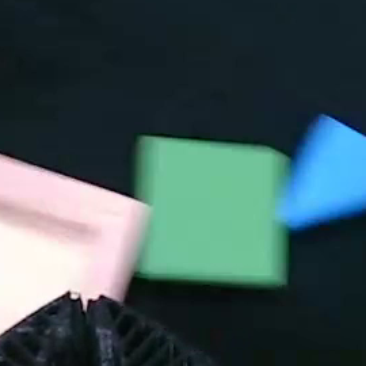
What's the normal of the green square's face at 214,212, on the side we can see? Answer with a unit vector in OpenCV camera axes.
x=0.21, y=-0.29, z=-0.94
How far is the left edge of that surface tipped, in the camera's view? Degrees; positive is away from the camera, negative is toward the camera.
-15
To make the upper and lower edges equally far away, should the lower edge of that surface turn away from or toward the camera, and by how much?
Turn it away from the camera by 14 degrees
